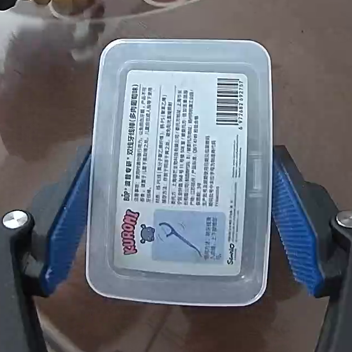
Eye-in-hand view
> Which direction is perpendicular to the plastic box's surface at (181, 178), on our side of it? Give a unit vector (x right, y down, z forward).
(-0.08, -0.01, -1.00)
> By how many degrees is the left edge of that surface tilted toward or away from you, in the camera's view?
4 degrees away from me
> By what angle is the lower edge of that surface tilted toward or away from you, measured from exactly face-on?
0 degrees
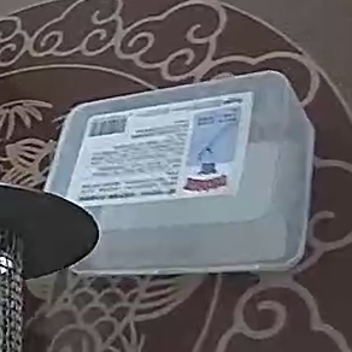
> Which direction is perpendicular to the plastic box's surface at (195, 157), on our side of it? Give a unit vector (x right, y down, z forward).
(-0.41, -0.55, -0.73)
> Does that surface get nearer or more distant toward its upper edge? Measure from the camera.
more distant
